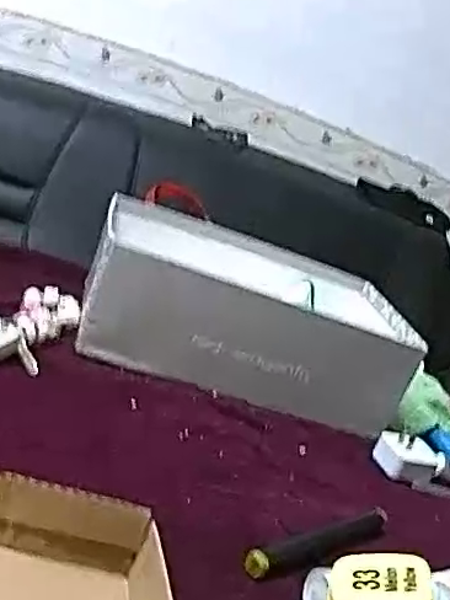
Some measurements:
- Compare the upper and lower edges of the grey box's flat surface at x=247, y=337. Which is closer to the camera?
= upper
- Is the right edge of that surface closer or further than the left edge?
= further
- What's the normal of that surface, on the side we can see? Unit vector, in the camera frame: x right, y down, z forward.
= (0.11, 0.36, -0.93)
